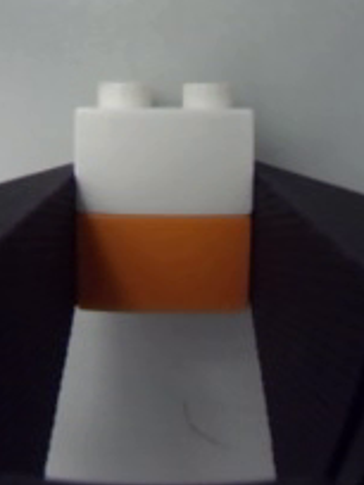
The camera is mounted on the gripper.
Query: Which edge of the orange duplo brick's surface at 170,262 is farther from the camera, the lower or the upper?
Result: the lower edge
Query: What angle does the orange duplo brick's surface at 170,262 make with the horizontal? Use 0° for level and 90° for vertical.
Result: 5 deg
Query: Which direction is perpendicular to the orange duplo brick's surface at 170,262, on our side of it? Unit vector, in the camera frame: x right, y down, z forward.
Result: x=0.02, y=0.28, z=-0.96
